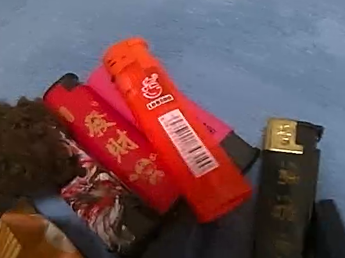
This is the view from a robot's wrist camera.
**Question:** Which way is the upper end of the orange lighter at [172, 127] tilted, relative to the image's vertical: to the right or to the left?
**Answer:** left

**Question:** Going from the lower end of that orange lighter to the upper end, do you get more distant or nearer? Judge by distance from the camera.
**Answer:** more distant

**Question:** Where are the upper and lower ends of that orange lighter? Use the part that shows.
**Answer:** [117, 42] and [232, 209]

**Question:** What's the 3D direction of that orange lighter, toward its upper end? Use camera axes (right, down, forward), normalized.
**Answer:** [-0.52, -0.75, 0.41]

